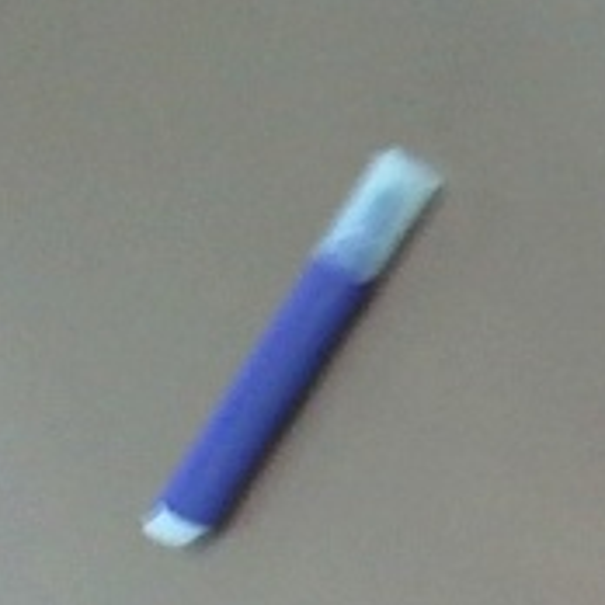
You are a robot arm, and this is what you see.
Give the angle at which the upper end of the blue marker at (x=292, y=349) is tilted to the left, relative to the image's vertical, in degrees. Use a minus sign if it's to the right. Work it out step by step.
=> Ends: upper (x=414, y=157); lower (x=167, y=546)
Result: -32
